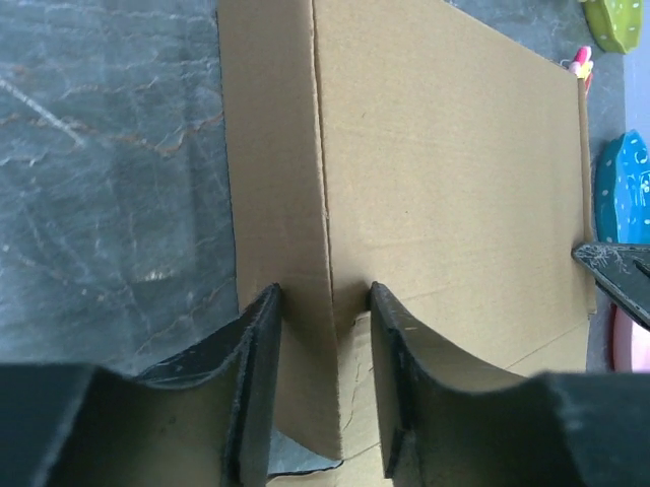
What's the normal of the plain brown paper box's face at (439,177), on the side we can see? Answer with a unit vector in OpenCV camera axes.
x=0.64, y=-0.01, z=-0.77
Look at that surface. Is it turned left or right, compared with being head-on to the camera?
right
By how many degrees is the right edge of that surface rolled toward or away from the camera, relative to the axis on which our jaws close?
41 deg away
